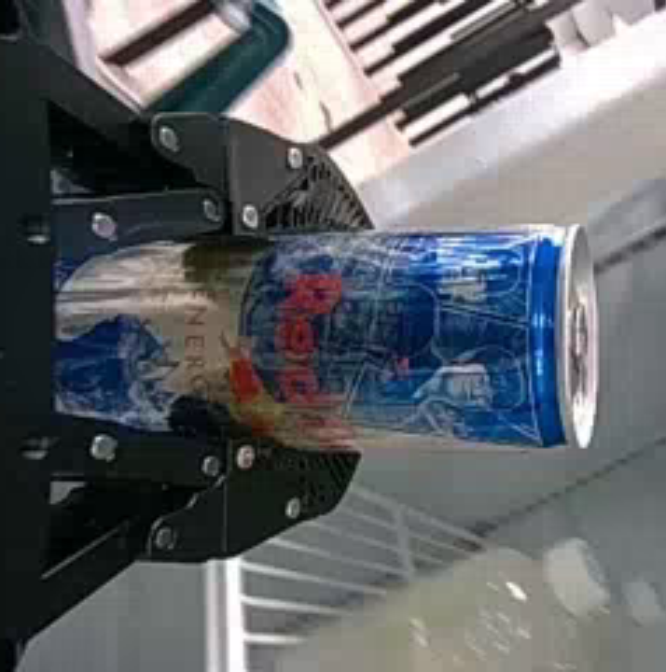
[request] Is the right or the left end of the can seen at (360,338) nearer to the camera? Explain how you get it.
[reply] Ends: right (598,331); left (54,346)
Axis, left to right (right, down, forward): (0.87, -0.02, -0.50)
Result: Right
